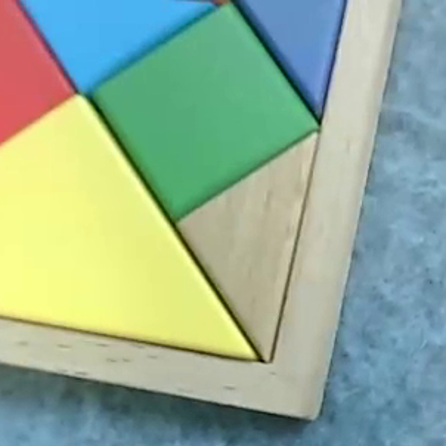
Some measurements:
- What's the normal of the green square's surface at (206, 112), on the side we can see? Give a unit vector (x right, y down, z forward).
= x=-0.31, y=-0.30, z=-0.90
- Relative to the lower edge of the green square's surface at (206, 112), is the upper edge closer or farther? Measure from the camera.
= farther
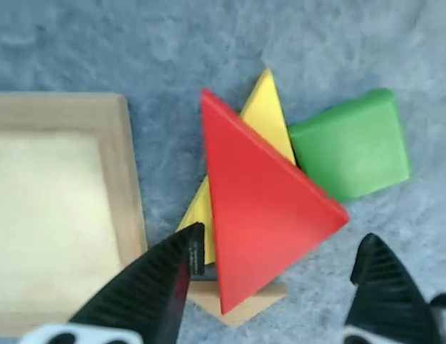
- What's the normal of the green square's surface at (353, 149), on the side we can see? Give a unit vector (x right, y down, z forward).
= x=-0.03, y=0.43, z=-0.90
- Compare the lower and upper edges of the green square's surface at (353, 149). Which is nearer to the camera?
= upper
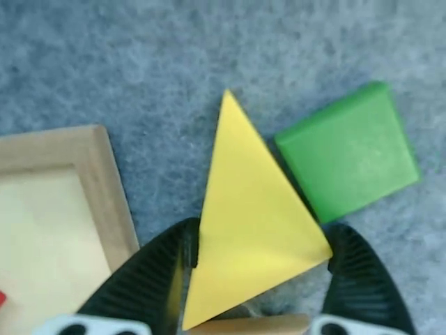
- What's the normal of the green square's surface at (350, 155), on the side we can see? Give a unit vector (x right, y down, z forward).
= x=-0.07, y=0.33, z=-0.94
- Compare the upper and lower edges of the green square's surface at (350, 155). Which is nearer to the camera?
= upper
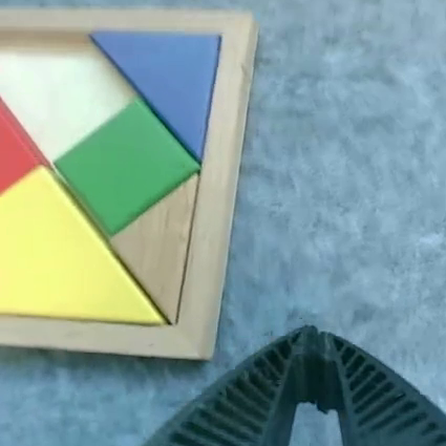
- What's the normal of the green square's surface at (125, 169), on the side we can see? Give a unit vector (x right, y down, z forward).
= x=-0.28, y=-0.29, z=-0.92
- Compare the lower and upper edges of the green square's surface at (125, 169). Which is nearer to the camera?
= lower
